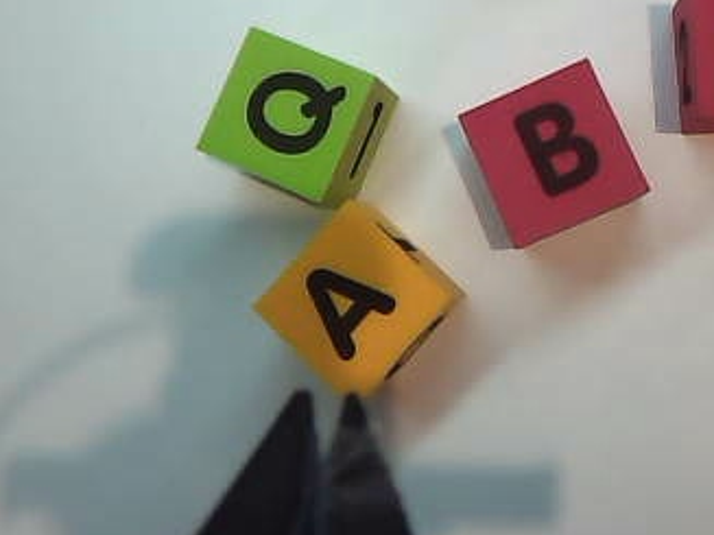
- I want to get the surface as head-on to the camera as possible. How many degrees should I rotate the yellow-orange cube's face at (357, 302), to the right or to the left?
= turn it right by 11 degrees
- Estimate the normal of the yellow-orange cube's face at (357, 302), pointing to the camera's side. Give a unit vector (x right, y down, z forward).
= [-0.20, 0.04, -0.98]
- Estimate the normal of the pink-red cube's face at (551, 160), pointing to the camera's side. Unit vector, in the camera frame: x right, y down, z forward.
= [-0.21, 0.04, -0.98]
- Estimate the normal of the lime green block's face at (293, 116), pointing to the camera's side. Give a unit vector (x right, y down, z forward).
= [-0.21, 0.03, -0.98]
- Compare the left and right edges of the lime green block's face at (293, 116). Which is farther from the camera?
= left
